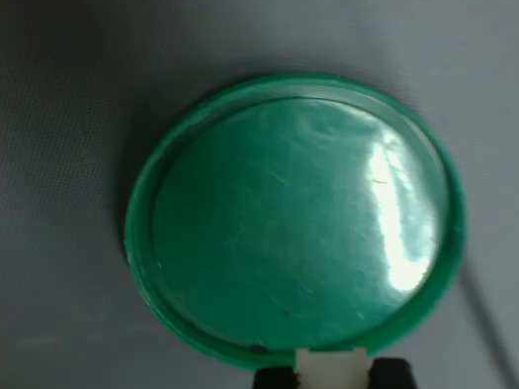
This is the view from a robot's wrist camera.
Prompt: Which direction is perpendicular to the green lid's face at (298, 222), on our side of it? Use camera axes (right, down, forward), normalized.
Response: (0.02, 0.43, -0.90)

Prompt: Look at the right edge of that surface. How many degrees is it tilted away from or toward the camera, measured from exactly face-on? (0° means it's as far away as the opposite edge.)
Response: 5° away.

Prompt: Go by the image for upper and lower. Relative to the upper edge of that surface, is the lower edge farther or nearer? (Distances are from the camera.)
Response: Farther.

